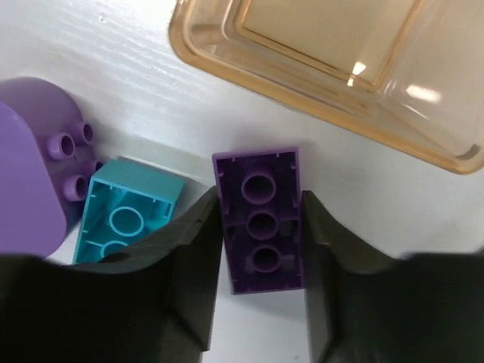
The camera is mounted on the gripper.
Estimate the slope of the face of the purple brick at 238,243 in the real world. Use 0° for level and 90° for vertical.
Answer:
7°
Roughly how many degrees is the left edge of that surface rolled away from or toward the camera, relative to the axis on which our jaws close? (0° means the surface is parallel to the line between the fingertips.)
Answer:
Toward the camera by 3°
